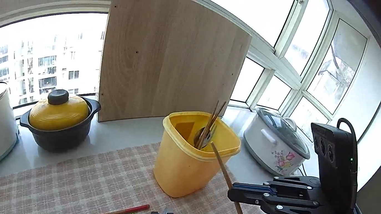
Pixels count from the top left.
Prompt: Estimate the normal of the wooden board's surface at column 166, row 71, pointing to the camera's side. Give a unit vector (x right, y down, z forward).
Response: (0.60, 0.42, -0.68)

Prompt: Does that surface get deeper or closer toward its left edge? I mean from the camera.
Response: Closer

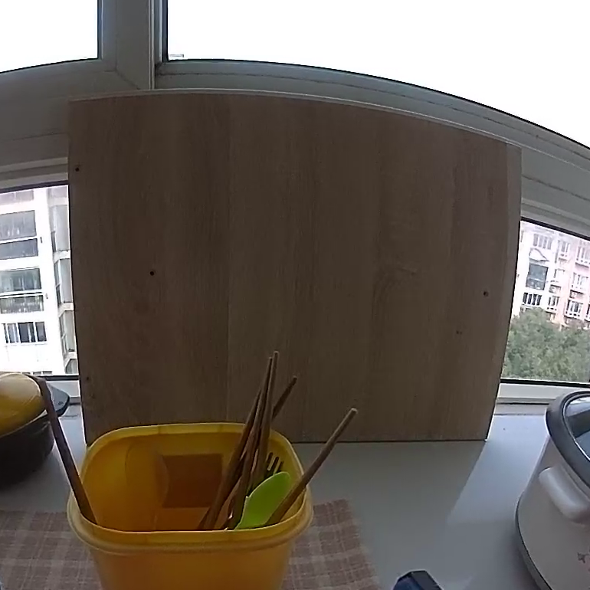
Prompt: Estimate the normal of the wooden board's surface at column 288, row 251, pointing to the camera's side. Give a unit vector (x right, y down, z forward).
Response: (0.22, 0.15, -0.96)

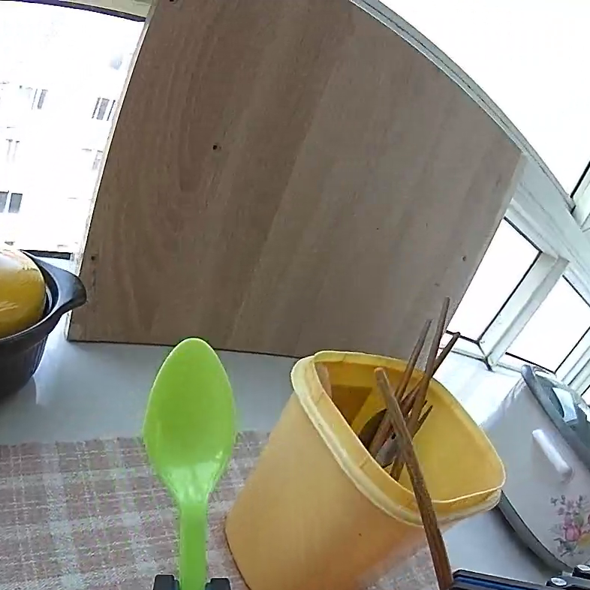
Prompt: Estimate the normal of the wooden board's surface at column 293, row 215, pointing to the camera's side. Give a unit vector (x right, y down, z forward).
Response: (0.53, 0.43, -0.73)

